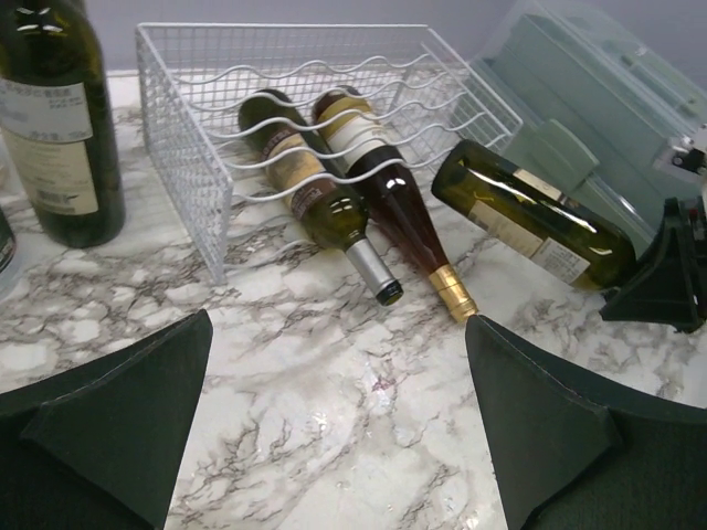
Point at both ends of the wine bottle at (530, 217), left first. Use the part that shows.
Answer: (444, 160) and (625, 281)
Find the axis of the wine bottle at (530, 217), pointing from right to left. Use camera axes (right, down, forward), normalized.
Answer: x=-0.78, y=-0.59, z=0.21
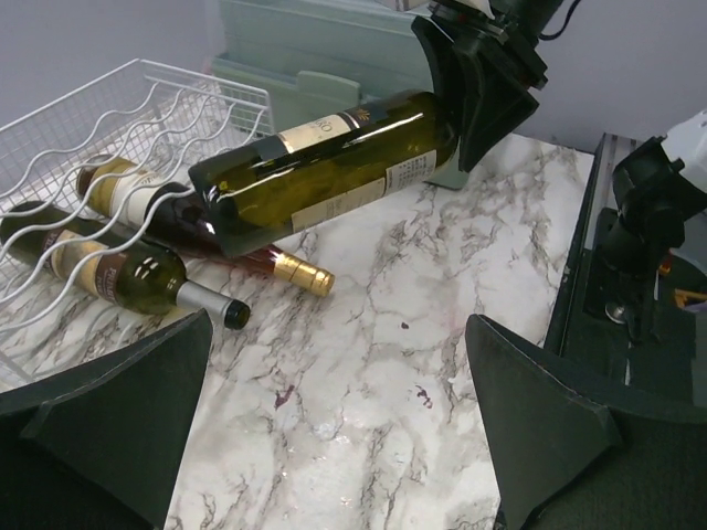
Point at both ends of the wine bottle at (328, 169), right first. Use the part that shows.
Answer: (451, 119) and (208, 219)
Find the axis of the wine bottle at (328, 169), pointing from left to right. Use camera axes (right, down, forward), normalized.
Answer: x=0.86, y=-0.42, z=0.28
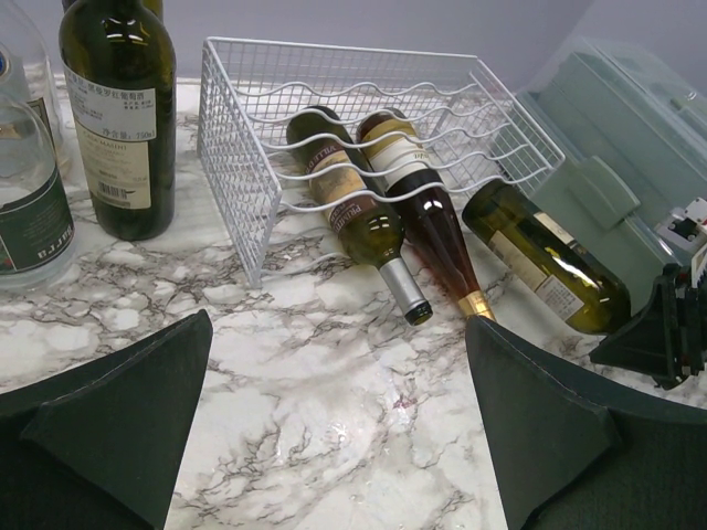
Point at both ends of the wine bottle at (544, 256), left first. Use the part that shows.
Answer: (476, 192) and (620, 327)
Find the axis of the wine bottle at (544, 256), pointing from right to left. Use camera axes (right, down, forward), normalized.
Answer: x=-0.59, y=-0.71, z=0.38
